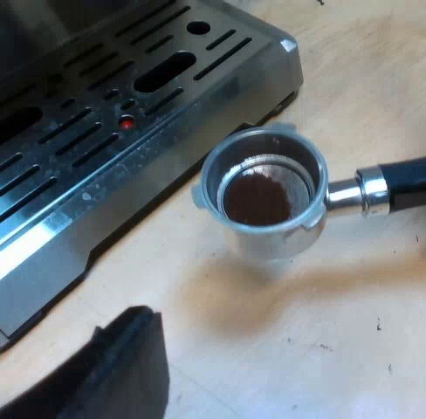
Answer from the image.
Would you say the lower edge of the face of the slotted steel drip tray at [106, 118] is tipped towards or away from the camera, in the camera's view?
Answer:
Towards.
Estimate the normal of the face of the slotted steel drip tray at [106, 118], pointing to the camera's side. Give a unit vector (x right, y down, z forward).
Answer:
[-0.03, -0.61, -0.79]
